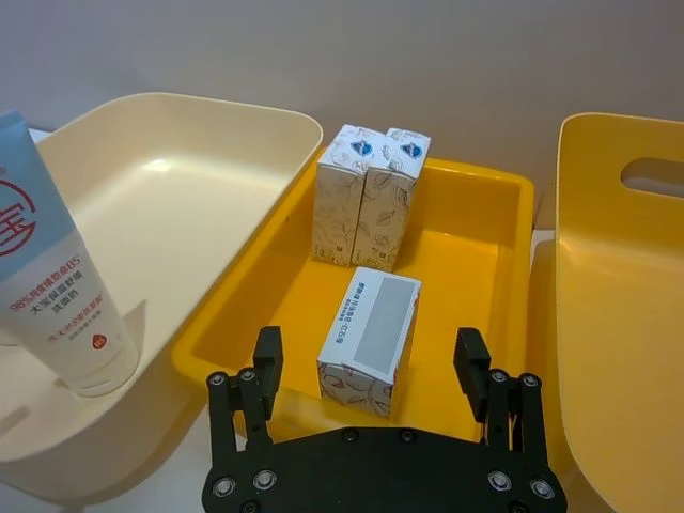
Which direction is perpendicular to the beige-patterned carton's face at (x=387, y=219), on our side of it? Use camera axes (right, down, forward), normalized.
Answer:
[-0.29, 0.66, -0.69]
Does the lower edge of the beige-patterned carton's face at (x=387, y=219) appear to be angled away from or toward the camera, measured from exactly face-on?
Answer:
away from the camera
